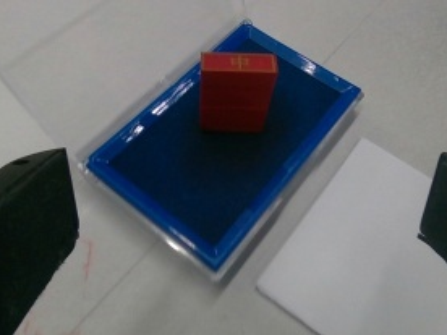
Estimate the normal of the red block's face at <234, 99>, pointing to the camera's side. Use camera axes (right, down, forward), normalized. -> x=-0.01, y=0.85, z=-0.52
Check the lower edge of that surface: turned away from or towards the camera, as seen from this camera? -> Away from the camera
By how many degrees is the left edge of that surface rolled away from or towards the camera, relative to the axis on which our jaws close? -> 0 deg
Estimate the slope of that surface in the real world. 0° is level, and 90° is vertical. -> 89 deg
